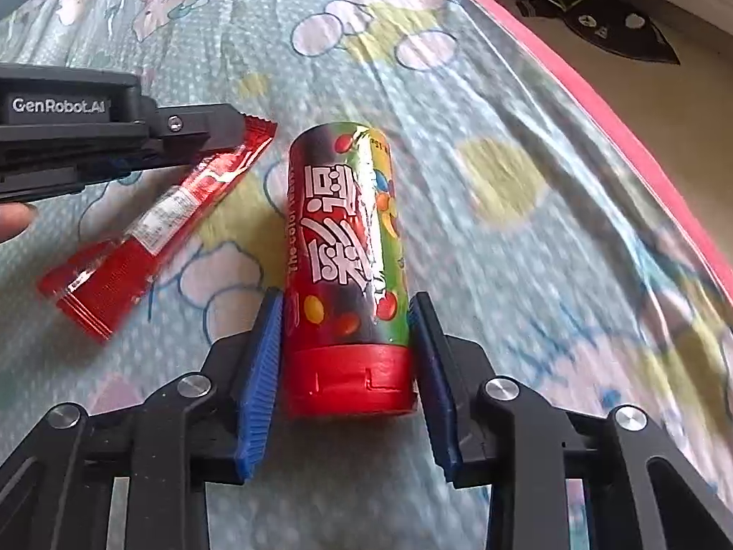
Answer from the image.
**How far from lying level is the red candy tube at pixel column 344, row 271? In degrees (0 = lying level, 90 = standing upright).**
3 degrees

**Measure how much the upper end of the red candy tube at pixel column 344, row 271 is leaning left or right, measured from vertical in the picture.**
1 degree left

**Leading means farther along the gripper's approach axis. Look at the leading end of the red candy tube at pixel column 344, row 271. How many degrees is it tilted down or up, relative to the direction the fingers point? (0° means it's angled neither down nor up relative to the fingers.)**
43 degrees up

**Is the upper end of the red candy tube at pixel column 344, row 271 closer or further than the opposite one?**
further

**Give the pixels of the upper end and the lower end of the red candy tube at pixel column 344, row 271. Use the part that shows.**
column 342, row 122 and column 348, row 419

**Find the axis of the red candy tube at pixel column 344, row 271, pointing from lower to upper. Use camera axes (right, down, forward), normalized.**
(-0.04, -0.93, 0.38)

